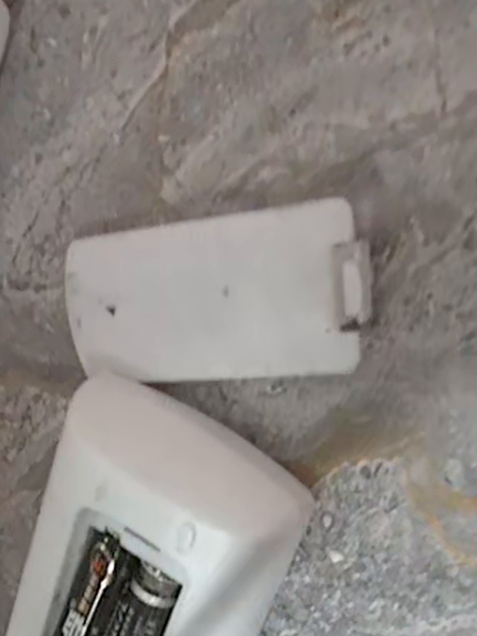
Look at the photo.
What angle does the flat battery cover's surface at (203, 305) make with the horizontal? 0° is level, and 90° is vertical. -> 10 degrees
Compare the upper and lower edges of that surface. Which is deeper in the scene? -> lower
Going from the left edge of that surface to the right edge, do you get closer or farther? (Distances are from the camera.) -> closer
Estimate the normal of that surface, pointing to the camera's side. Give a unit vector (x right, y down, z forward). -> x=-0.58, y=0.18, z=-0.80
